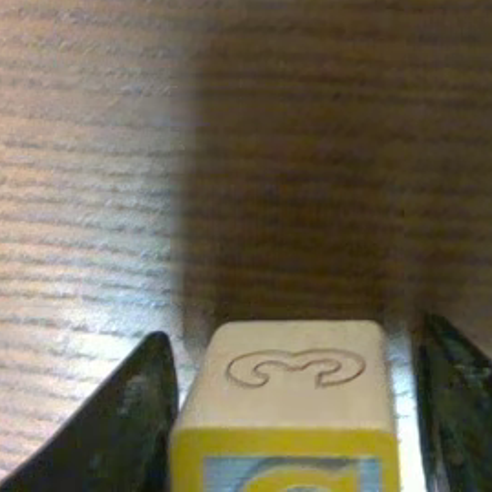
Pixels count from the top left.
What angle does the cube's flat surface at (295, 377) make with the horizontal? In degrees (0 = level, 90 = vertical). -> 89 degrees
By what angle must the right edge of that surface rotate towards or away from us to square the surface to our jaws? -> turn it 2 degrees away from us
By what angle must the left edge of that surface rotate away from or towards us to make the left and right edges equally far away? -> turn it 3 degrees towards us
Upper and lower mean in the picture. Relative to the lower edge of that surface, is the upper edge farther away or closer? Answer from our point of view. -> farther away
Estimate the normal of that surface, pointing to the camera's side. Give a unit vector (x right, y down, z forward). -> x=-0.05, y=-0.95, z=-0.31
